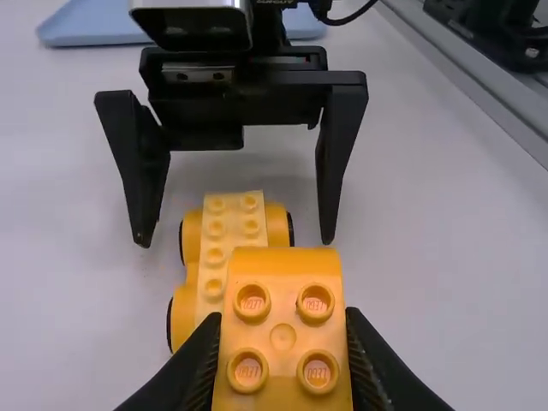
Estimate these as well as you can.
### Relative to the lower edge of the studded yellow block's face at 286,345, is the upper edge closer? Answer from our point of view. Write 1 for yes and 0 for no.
0

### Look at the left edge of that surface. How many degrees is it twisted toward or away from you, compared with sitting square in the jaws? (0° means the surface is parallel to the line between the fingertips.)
0 degrees

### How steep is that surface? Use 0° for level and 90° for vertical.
11 degrees

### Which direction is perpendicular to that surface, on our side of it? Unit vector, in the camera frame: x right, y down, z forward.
(-0.02, -0.55, -0.84)

